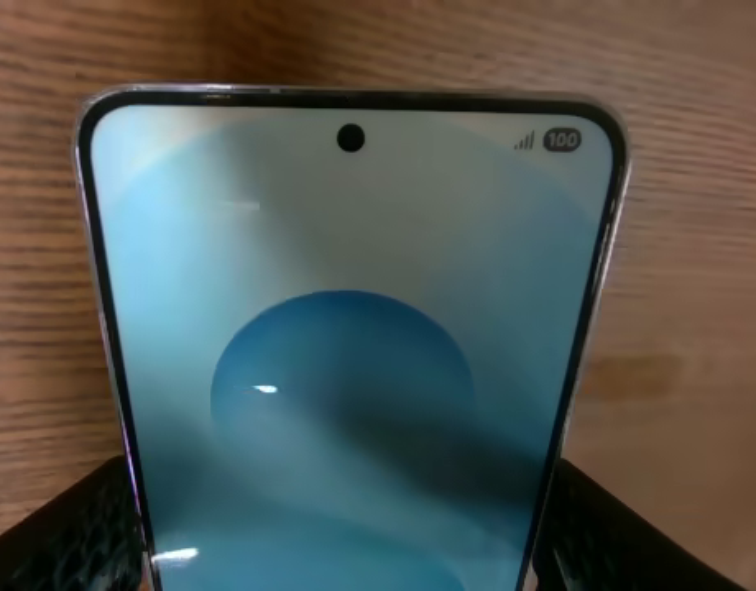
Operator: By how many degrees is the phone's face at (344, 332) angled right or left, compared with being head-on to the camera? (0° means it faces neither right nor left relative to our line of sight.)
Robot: Right by 2°
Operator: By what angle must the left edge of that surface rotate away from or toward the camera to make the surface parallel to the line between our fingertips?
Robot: Turn it away from the camera by 1°
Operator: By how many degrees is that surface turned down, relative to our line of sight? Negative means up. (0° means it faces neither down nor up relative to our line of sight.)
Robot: 25
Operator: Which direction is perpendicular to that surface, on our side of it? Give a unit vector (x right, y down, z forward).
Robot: [0.08, 0.36, -0.93]
